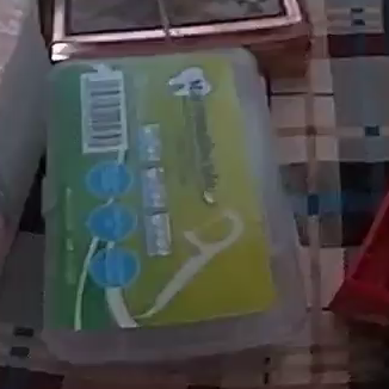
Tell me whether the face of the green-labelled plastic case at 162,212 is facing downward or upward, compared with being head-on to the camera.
up
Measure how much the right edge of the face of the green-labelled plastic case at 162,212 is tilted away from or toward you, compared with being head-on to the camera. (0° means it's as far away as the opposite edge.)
0°
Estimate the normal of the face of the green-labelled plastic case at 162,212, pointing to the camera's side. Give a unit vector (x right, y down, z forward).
x=0.03, y=-0.44, z=-0.90
